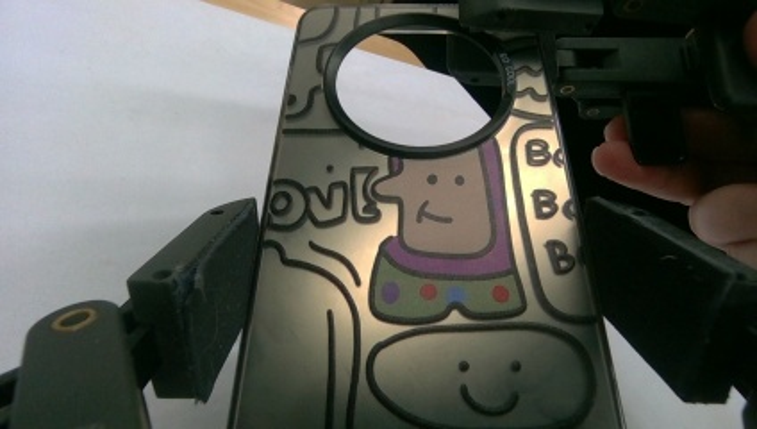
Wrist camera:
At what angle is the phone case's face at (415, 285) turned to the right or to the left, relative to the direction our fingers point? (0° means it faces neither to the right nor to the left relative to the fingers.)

To the left by 3°.

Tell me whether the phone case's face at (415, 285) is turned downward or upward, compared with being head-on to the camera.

Upward.

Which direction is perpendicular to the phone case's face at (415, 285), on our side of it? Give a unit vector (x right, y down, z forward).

(-0.05, -0.36, -0.93)

